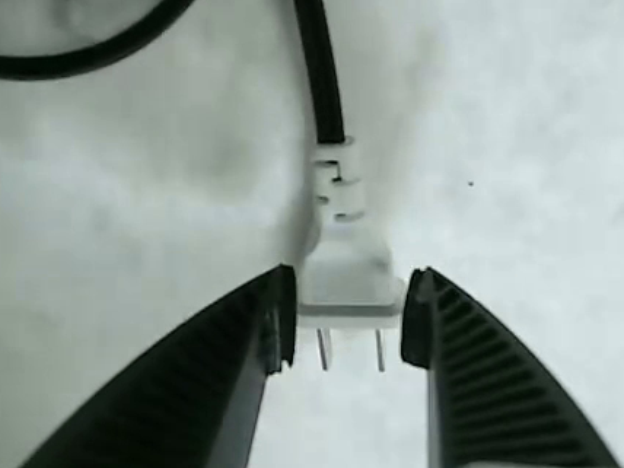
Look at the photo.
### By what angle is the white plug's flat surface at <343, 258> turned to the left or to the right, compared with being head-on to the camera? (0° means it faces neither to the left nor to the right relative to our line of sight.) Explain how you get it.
Normal (right, down, forward): (0.02, 0.41, -0.91)
Result: to the right by 4 degrees

